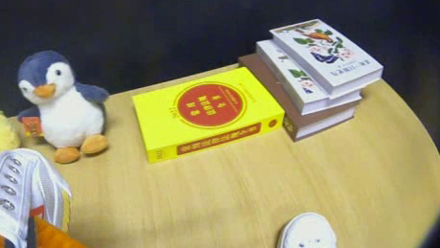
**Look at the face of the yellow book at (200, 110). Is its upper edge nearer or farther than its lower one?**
Farther

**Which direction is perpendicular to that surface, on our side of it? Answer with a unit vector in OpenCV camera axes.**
[0.03, -0.71, -0.70]

